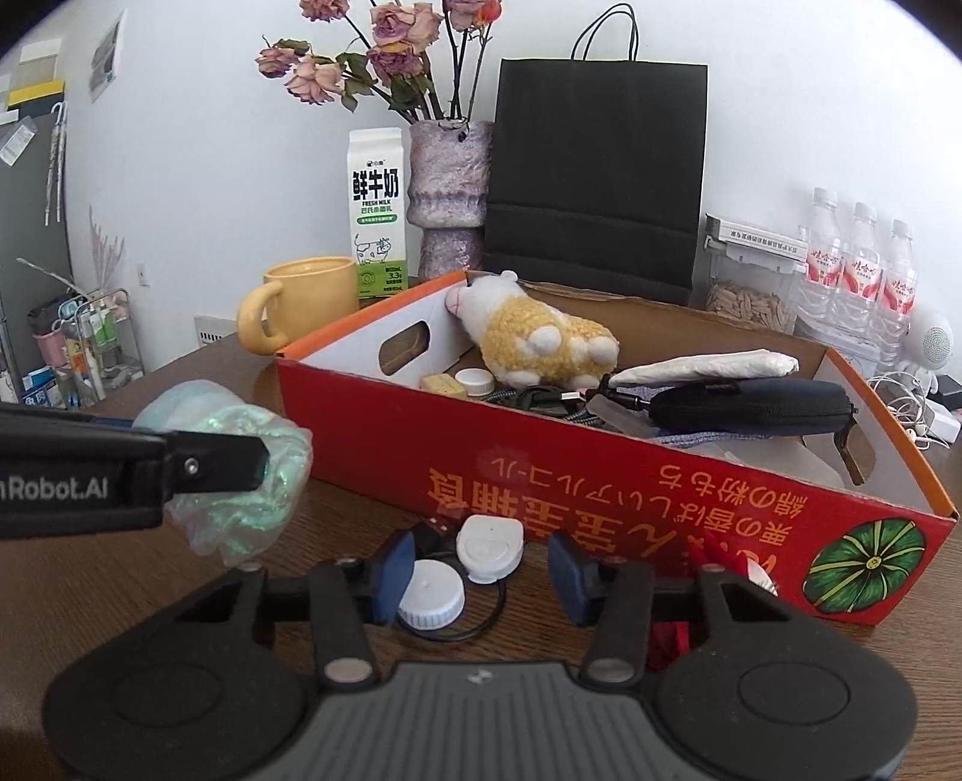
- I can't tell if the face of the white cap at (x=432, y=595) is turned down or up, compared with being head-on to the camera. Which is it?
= Up
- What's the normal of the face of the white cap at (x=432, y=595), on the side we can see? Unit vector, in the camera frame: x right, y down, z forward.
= x=0.01, y=-0.88, z=-0.48
